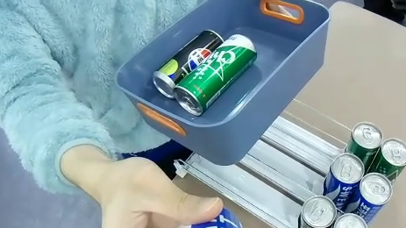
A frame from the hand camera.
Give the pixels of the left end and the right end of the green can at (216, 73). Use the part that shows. (182, 107) and (251, 40)
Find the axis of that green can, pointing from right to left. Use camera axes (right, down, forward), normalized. x=-0.63, y=0.68, z=-0.37
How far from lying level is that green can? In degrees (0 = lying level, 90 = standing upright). 1 deg
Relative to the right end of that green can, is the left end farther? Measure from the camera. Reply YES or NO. NO
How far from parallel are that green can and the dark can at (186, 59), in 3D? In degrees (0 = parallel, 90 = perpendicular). 1 deg
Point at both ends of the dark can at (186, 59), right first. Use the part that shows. (217, 33) and (156, 88)
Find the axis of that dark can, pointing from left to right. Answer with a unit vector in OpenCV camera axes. x=0.63, y=-0.68, z=0.39
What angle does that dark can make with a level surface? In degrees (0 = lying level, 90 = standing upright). 2 deg
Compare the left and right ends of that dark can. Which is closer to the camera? Left
